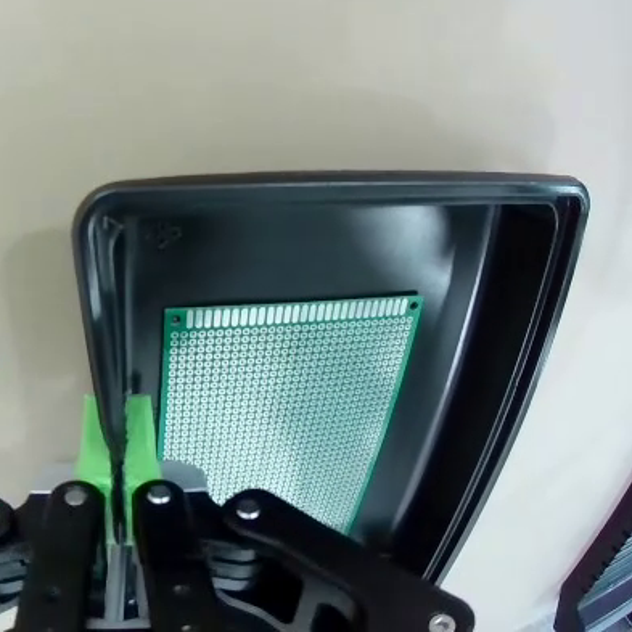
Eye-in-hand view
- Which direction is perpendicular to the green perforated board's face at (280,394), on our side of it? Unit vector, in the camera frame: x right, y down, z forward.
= x=0.37, y=0.49, z=-0.79
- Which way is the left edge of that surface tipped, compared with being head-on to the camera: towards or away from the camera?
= towards
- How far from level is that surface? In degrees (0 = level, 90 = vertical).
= 0 degrees
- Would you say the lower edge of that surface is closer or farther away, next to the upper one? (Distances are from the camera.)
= farther away
